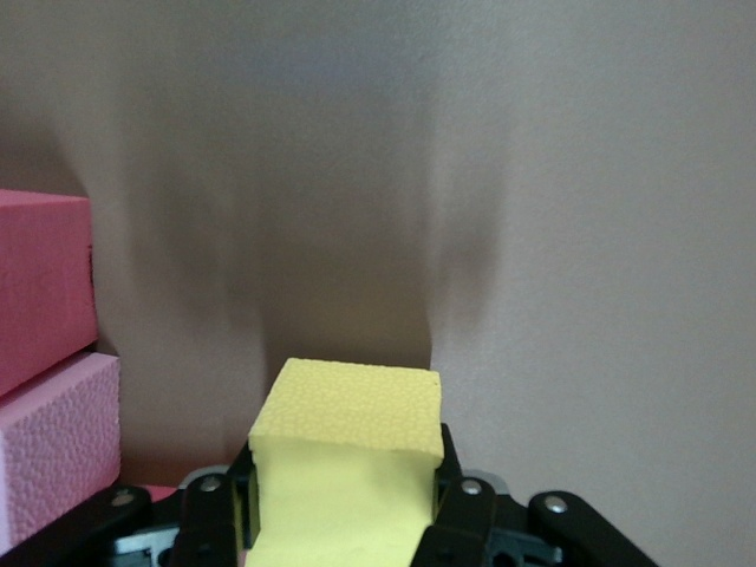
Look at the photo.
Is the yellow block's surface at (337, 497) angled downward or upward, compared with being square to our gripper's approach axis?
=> Down
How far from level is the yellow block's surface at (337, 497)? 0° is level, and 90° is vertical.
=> 2°
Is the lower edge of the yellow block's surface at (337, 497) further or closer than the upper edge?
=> Further
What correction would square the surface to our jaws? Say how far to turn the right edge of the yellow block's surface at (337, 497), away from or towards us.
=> 0°
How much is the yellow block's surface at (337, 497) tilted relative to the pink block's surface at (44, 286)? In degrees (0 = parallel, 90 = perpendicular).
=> 89°
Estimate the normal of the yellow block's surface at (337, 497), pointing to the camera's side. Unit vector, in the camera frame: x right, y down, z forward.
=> (-0.01, 0.23, -0.97)
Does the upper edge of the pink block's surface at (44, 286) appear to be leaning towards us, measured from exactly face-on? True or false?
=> True
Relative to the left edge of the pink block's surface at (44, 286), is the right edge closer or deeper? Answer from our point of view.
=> Deeper
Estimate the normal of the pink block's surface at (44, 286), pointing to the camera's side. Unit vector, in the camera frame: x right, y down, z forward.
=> (1.00, 0.10, 0.01)
